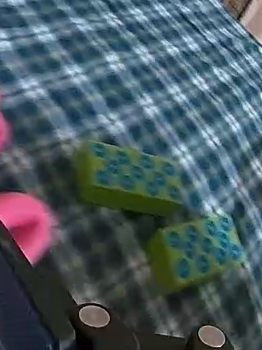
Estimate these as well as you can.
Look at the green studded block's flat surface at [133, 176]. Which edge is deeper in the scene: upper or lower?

upper

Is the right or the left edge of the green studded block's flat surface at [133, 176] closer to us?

left

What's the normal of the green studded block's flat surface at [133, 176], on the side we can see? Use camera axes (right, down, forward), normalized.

x=0.51, y=-0.56, z=-0.65

